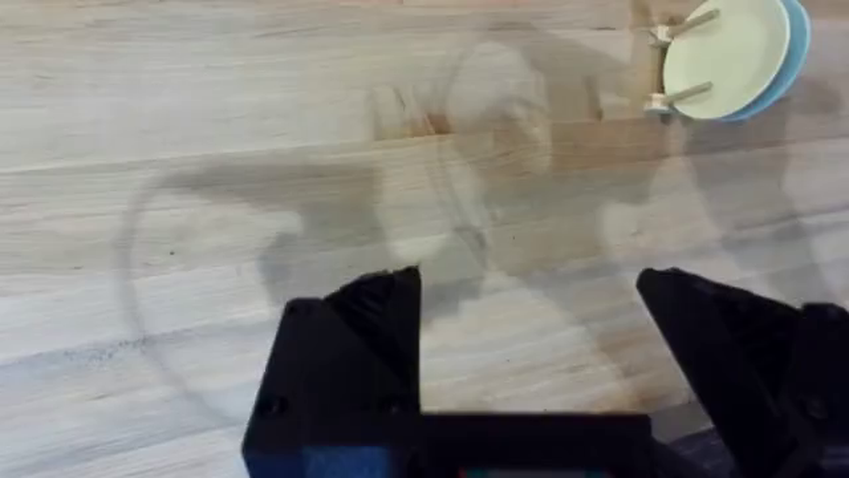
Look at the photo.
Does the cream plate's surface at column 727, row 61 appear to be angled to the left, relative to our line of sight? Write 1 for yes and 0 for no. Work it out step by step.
Normal (right, down, forward): [-0.88, -0.06, -0.46]
Result: 1
